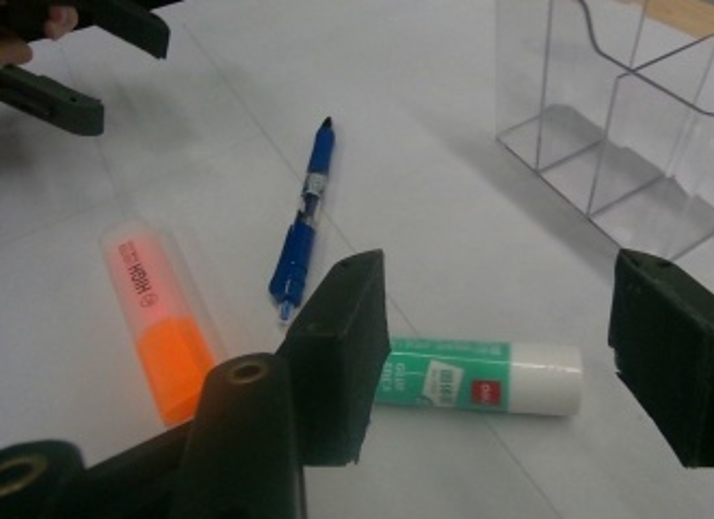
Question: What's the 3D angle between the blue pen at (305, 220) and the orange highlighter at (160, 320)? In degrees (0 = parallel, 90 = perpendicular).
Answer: 36 degrees

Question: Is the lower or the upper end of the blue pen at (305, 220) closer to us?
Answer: The lower end

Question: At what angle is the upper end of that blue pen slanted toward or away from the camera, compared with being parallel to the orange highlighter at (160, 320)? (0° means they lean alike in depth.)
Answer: 5 degrees toward the camera

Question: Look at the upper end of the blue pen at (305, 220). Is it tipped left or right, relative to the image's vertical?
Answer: Right

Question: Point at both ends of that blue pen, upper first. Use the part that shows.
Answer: (331, 118) and (279, 322)

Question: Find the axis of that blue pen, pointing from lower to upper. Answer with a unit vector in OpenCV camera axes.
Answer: (0.12, -0.79, 0.61)

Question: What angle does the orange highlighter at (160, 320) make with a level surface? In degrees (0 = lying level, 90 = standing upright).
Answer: 0 degrees

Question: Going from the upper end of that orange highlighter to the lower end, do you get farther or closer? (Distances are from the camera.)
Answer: Closer

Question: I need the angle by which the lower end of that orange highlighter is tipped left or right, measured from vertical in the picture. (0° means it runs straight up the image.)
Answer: 21 degrees right

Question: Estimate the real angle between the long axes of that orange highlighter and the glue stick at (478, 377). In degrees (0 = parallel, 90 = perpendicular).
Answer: 48 degrees

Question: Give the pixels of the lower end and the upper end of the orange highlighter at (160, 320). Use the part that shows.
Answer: (197, 415) and (123, 223)

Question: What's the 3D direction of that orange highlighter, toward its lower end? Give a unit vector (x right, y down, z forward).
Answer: (0.47, 0.61, -0.63)

